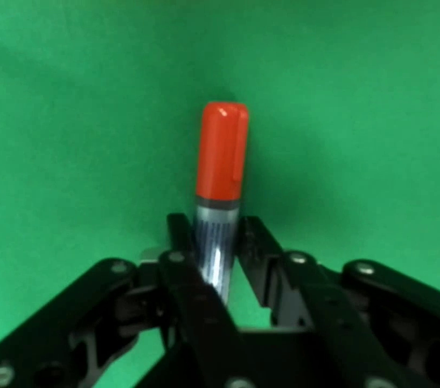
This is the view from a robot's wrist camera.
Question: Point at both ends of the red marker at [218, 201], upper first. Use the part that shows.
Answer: [225, 102] and [212, 301]

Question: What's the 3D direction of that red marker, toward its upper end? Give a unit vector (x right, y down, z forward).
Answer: (0.06, -0.96, -0.27)

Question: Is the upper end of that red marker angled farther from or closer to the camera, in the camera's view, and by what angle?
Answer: 18° closer to the camera

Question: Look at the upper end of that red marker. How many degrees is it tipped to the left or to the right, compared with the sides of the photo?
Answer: 4° to the right

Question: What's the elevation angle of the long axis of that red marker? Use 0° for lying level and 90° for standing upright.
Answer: 2°

